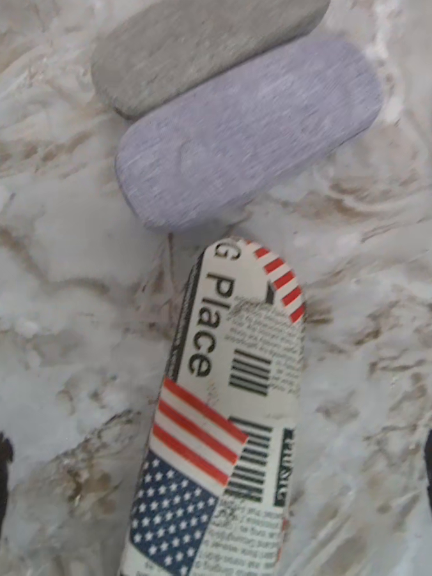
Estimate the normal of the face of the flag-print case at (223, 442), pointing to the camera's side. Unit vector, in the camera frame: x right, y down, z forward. x=0.30, y=-0.15, z=-0.94
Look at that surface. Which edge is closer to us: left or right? left
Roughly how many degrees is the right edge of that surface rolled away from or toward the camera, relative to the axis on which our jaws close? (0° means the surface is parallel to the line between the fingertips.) 17 deg away
